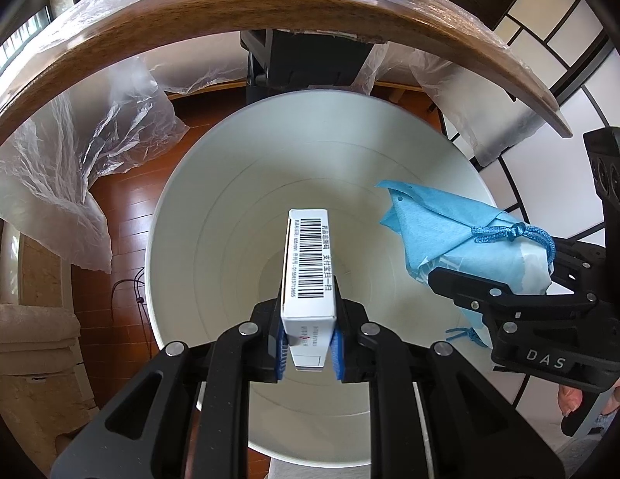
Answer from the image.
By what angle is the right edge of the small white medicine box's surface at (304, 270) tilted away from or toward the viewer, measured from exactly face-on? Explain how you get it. Normal (right, down, forward): x=-0.03, y=-0.67, z=-0.75
Result: 3 degrees toward
